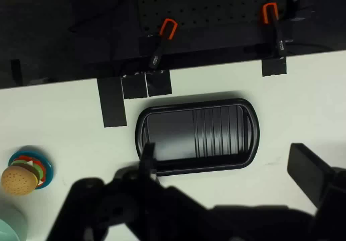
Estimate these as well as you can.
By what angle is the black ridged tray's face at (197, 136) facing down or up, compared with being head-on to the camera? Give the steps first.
Normal (right, down, forward): [-0.01, 0.24, -0.97]
Result: 17° down
